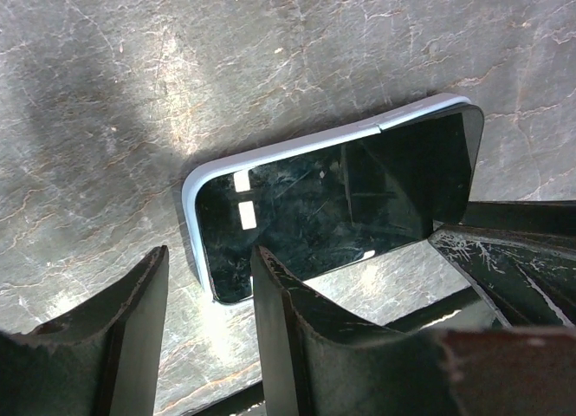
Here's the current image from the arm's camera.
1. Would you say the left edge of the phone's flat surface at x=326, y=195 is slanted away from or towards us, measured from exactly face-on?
Towards us
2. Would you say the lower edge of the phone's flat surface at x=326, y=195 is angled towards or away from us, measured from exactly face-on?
Away from us
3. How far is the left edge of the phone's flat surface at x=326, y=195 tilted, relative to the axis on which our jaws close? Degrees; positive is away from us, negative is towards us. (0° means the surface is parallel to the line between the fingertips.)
-17
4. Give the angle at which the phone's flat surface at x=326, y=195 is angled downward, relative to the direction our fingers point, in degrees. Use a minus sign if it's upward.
-25
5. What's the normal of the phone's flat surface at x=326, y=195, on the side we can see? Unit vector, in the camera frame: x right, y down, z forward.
x=0.46, y=0.40, z=-0.79
